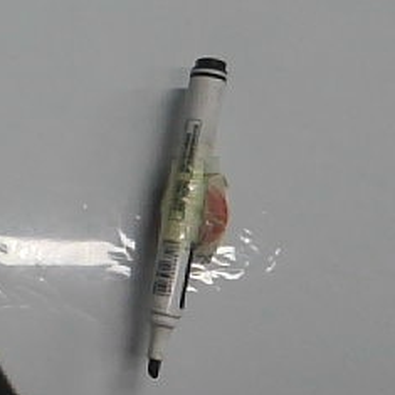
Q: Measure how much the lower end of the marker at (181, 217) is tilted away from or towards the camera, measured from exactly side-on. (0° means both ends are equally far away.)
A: towards by 7°
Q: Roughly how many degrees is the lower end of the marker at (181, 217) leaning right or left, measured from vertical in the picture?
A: left by 9°
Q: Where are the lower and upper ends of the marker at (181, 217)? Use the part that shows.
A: (156, 377) and (207, 57)
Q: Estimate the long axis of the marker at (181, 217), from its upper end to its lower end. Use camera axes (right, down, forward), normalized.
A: [-0.15, 0.98, -0.15]
